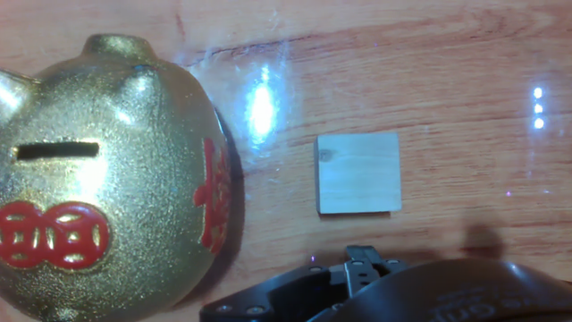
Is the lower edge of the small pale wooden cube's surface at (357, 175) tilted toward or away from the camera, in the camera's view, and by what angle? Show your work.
Normal (right, down, forward): (-0.01, -0.06, -1.00)
Result: toward by 1°
